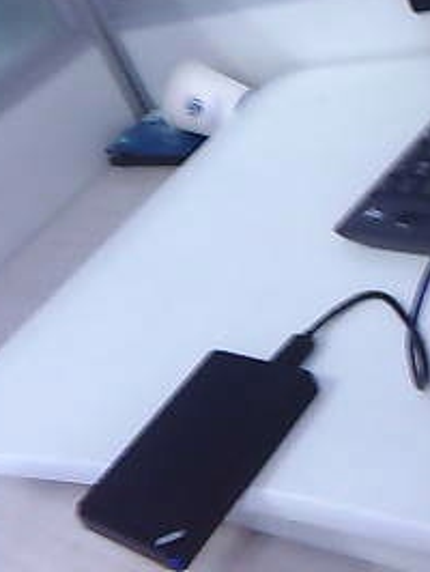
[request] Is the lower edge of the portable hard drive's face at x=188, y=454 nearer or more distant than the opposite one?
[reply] Nearer.
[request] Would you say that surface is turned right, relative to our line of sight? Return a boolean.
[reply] False
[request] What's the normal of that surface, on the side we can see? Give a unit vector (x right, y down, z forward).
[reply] x=-0.41, y=-0.76, z=-0.50
